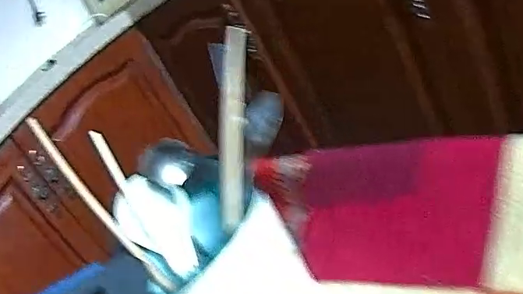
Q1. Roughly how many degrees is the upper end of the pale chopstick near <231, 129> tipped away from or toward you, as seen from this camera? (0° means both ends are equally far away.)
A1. toward me by 15 deg

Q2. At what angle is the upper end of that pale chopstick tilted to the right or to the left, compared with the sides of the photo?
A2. to the right by 1 deg

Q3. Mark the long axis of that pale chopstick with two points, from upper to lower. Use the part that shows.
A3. <236, 24> and <233, 235>

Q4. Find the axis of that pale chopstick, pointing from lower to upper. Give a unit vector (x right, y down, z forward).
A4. x=0.00, y=-0.96, z=-0.28

